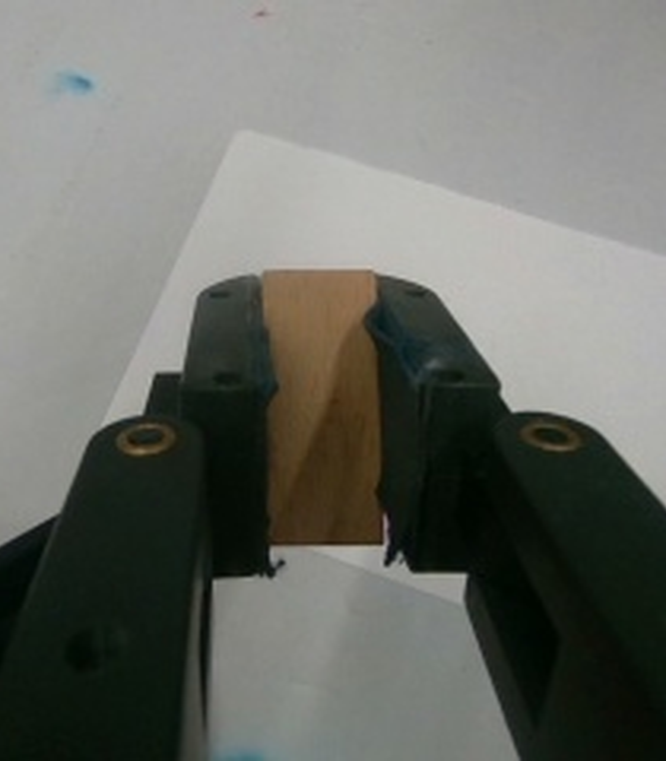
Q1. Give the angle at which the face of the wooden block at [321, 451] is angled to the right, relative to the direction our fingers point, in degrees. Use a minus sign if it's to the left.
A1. 2

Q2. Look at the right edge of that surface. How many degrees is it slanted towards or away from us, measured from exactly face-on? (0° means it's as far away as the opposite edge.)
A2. 6° away

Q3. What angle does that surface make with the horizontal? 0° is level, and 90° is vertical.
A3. 18°

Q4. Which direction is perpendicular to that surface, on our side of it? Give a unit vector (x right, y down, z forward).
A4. (0.11, 0.03, -0.99)

